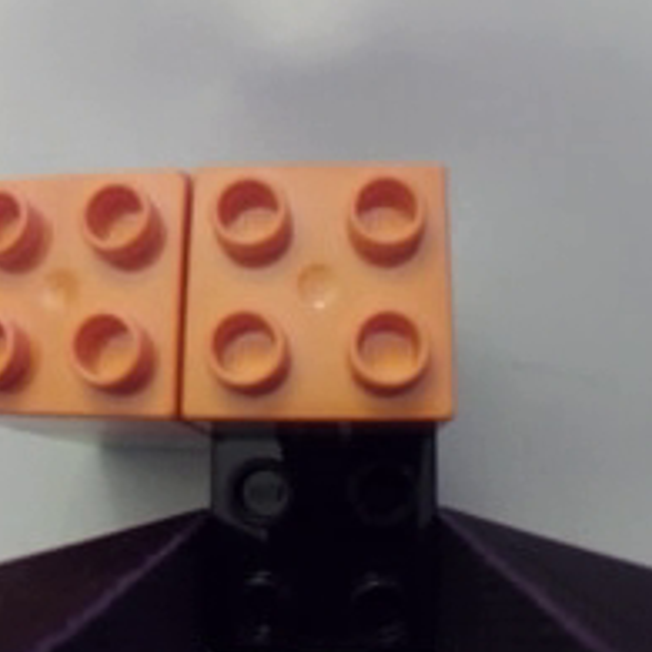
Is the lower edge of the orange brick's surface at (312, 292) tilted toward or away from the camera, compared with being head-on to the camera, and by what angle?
Toward the camera by 8 deg.
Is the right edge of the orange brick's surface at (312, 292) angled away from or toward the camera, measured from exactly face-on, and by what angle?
Toward the camera by 4 deg.
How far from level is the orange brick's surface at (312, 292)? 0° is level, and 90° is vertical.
10 deg.
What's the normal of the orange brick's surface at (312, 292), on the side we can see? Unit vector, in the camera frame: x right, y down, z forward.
(-0.05, -0.09, -0.99)
